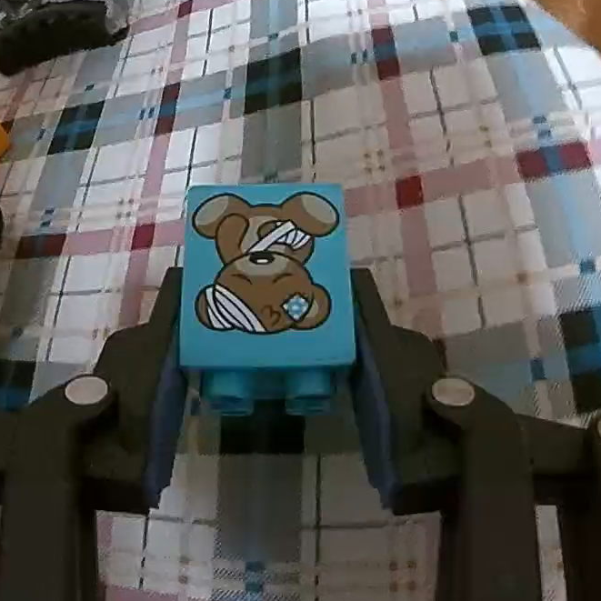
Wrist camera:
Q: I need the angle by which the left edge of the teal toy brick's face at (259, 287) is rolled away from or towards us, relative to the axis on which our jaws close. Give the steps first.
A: Normal (right, down, forward): [0.10, -0.36, -0.93]
Line between the fingertips: [1.00, -0.01, 0.07]
Result: towards us by 2°
